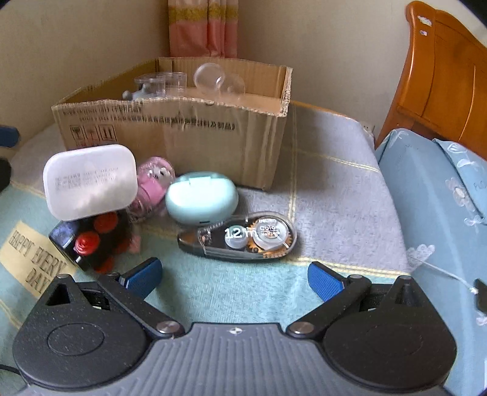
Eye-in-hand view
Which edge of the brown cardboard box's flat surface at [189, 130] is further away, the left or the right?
the left edge

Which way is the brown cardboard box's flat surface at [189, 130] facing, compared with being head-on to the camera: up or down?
down

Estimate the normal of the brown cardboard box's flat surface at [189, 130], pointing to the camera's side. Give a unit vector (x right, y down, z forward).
(-0.18, 0.67, -0.72)

